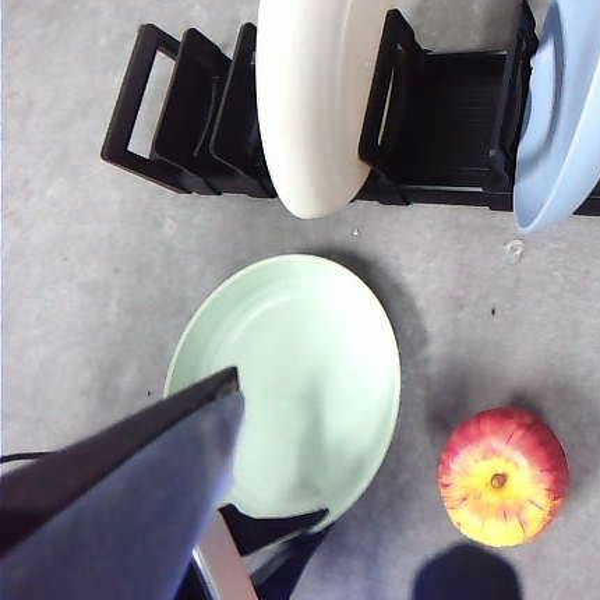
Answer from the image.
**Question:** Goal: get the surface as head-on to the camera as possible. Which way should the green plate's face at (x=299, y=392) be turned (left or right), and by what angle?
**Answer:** turn it right by 36°

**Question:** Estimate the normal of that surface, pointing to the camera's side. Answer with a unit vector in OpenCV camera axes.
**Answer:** (-0.59, -0.19, -0.78)

